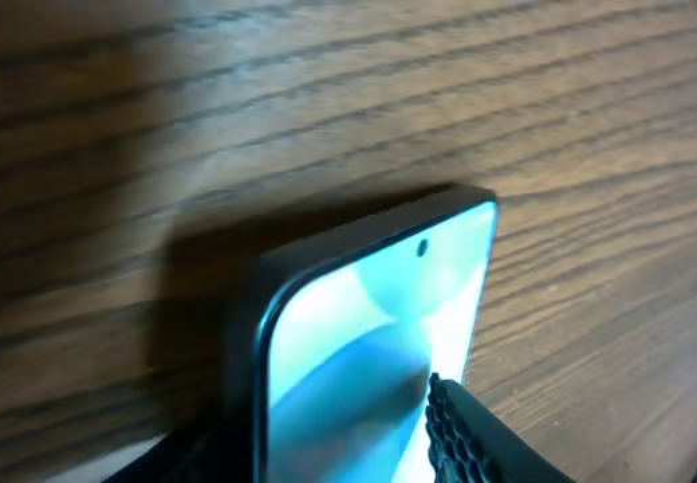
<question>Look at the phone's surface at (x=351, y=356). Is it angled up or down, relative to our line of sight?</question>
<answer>down</answer>
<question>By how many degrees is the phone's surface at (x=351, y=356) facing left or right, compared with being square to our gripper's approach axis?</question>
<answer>40 deg right</answer>
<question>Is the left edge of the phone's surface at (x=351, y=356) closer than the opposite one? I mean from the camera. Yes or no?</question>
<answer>yes</answer>
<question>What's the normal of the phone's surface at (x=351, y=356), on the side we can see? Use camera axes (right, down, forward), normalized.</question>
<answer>[0.63, 0.28, -0.72]</answer>
